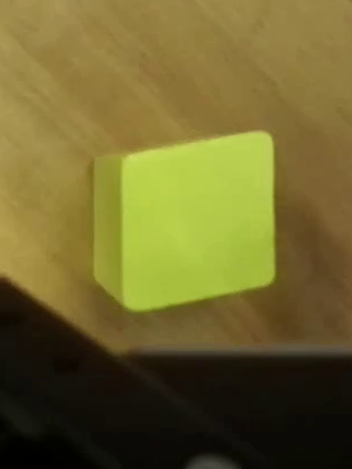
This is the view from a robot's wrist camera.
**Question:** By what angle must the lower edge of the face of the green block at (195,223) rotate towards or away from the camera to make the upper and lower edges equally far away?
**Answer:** turn it towards the camera by 4 degrees

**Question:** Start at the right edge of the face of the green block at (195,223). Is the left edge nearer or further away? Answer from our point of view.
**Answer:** nearer

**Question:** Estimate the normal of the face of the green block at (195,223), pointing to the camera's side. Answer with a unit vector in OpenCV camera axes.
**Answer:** (0.24, 0.08, -0.97)

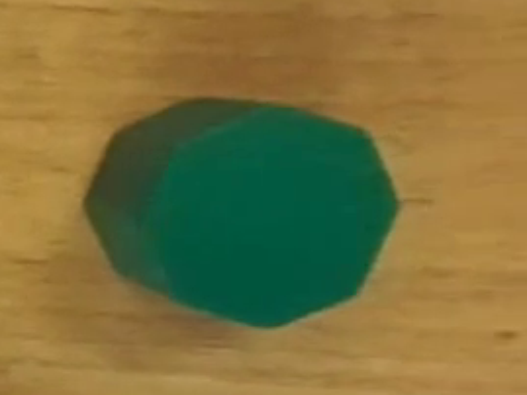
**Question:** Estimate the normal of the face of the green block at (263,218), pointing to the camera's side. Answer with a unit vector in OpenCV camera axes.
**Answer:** (0.26, 0.15, -0.95)

